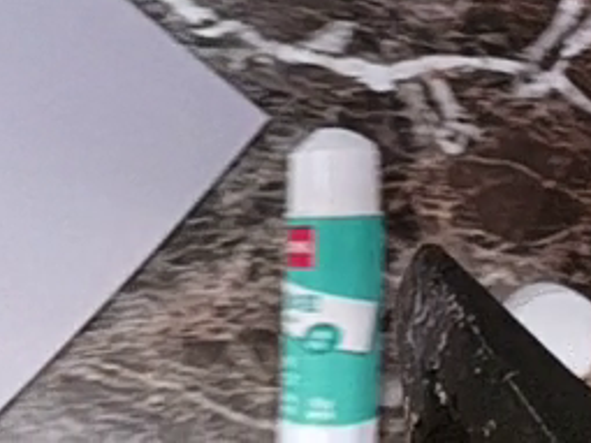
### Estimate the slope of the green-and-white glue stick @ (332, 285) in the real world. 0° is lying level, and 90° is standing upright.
2 degrees.

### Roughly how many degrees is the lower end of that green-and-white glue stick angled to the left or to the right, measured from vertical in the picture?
1 degree to the left.

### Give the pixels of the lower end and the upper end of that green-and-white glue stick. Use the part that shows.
(328, 442) and (332, 128)

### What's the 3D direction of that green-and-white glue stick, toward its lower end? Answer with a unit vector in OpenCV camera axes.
[0.01, 1.00, -0.03]

